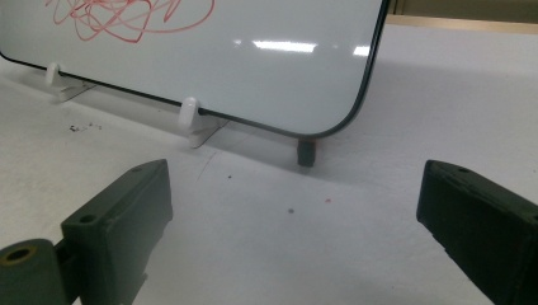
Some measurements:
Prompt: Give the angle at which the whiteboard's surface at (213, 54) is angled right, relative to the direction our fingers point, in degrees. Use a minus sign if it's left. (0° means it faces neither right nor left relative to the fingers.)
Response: -25

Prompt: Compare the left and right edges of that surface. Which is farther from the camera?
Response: Left

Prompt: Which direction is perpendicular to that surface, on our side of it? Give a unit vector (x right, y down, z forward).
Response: x=-0.40, y=0.03, z=-0.91

